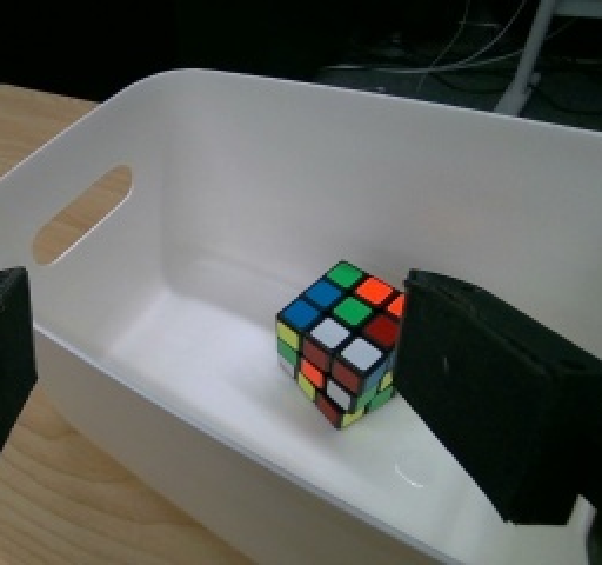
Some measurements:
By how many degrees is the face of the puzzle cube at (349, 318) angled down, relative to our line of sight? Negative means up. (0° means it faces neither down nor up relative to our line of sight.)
-36
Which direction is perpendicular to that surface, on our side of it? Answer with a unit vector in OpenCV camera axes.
(0.03, -0.64, -0.77)
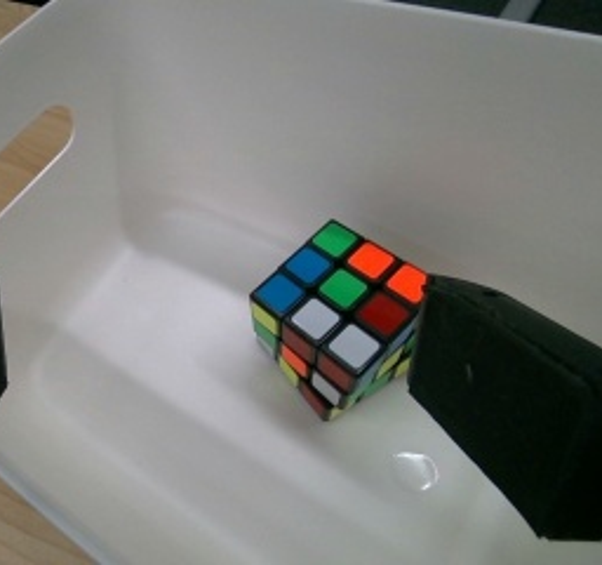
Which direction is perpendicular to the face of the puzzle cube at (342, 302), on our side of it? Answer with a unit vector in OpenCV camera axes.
(0.04, -0.49, -0.87)
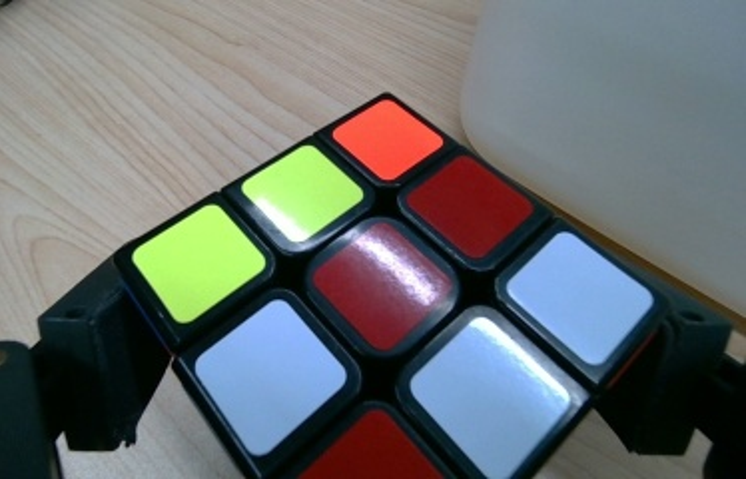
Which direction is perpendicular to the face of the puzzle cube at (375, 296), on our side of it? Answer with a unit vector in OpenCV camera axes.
(0.09, -0.47, -0.88)
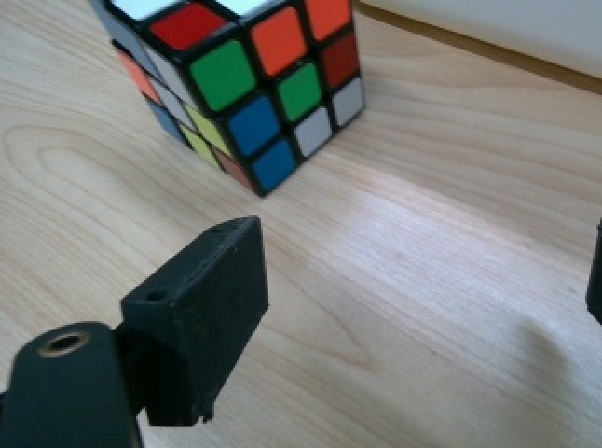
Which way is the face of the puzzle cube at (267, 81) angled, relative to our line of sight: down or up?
down
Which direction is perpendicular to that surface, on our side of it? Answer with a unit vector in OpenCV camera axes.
(0.65, 0.53, -0.54)
